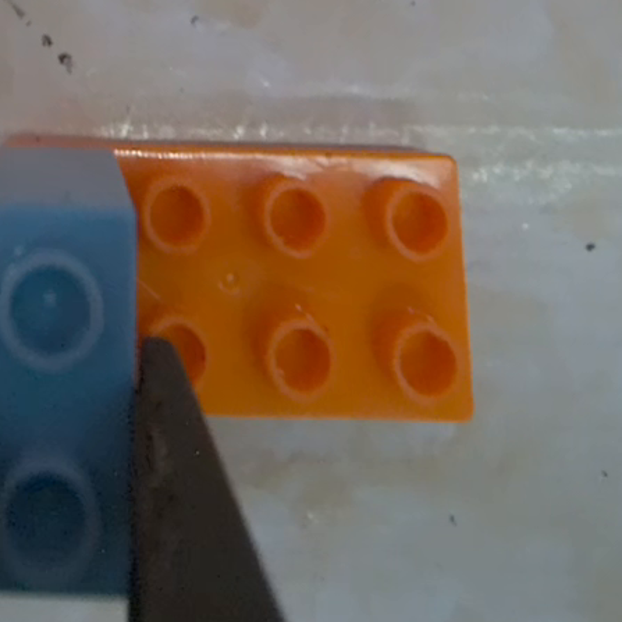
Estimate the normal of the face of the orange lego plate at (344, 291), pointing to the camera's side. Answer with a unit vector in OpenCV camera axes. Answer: [0.22, 0.20, -0.96]
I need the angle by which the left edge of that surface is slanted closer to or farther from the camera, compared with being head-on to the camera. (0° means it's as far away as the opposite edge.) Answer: Closer to the camera by 15 degrees.
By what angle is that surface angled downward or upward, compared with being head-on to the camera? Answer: Downward by 11 degrees.
